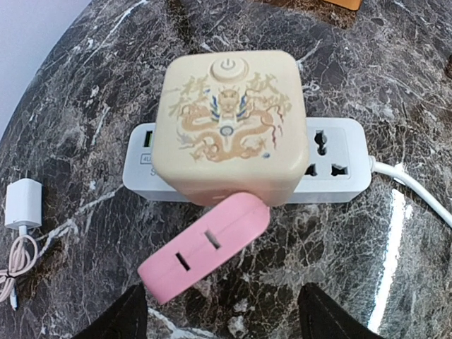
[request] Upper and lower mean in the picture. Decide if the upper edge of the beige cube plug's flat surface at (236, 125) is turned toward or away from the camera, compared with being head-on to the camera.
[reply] Away
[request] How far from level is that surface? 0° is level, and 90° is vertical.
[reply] 2°
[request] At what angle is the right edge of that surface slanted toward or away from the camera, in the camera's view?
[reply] 5° toward
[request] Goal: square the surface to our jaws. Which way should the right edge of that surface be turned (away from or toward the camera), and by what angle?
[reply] Turn it 7° away from the camera
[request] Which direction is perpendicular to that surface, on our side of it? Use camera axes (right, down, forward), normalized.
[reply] (-0.12, -0.31, -0.94)
